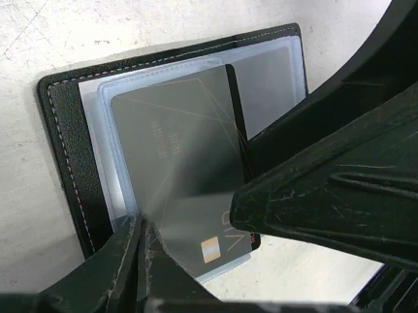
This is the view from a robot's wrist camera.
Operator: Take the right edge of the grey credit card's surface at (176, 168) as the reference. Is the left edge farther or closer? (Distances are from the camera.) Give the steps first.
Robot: Normal (right, down, forward): x=0.61, y=0.00, z=-0.79
Result: closer
